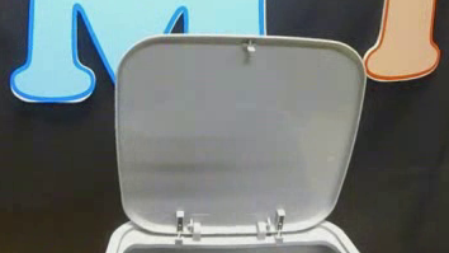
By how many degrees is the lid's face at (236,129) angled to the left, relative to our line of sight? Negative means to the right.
-7
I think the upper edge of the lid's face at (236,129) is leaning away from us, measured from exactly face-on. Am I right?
no
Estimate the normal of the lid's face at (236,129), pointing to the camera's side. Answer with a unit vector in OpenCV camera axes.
x=0.08, y=0.43, z=-0.90
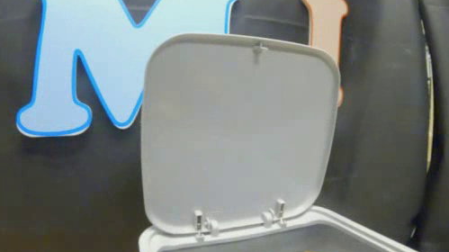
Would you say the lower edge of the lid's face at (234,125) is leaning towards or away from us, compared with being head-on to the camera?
away from us
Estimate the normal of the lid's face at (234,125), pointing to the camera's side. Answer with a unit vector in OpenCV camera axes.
x=0.40, y=0.21, z=-0.89
